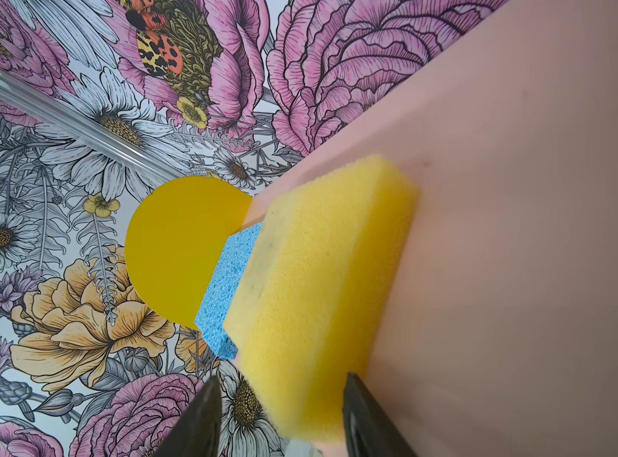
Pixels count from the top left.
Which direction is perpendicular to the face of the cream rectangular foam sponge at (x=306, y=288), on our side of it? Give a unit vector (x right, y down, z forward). x=-0.76, y=-0.41, z=-0.50
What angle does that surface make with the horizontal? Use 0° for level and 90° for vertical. 3°
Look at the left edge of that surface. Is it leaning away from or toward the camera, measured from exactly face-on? Away from the camera
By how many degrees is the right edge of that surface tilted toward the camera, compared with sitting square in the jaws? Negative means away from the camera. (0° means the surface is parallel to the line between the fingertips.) 55
